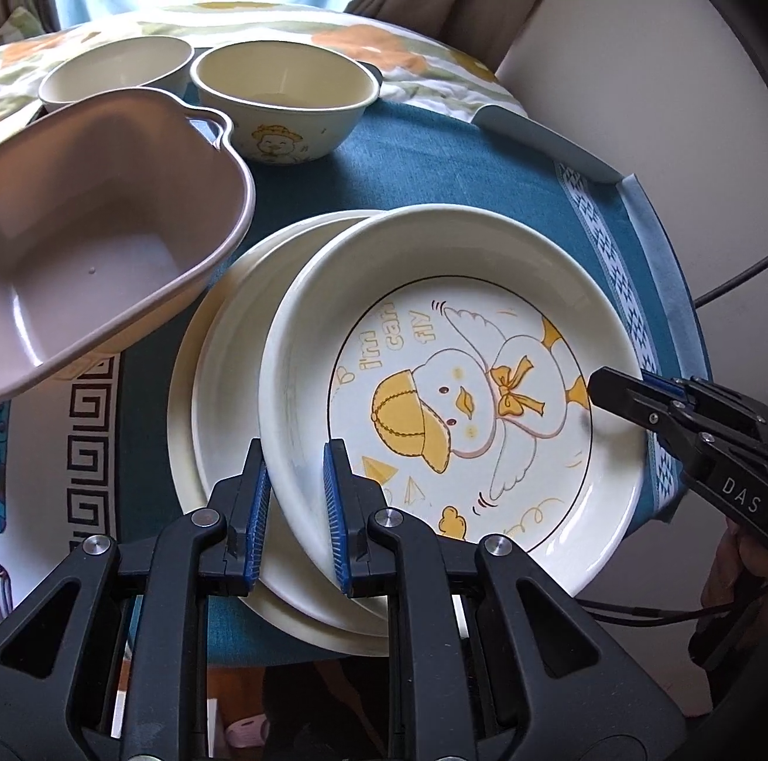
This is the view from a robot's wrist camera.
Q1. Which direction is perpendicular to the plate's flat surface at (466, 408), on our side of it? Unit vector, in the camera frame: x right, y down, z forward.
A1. (0.25, -0.29, -0.92)

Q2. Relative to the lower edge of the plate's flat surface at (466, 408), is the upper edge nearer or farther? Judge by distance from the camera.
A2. Farther

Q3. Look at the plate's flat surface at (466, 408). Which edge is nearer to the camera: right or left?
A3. Left

